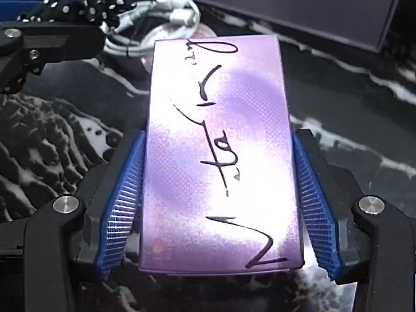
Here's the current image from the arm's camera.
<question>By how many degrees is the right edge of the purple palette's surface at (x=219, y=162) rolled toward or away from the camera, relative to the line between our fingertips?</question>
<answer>toward by 3°</answer>
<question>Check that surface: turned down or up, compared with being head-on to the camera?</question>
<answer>up</answer>
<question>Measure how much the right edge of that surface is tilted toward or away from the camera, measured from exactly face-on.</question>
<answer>toward by 3°</answer>
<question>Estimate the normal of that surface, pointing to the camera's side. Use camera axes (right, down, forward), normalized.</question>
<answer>(-0.08, -0.33, -0.94)</answer>
